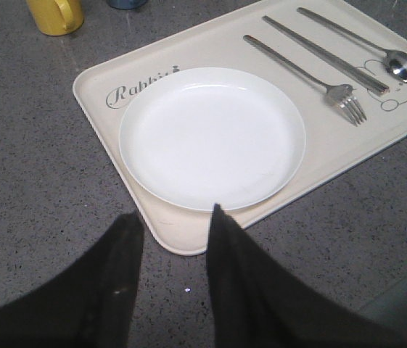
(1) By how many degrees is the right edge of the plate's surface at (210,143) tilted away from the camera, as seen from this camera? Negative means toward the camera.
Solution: 0
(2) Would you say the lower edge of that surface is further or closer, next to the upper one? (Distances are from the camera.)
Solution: Closer.
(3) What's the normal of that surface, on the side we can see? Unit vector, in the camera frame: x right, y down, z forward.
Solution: (-0.01, -0.55, -0.84)
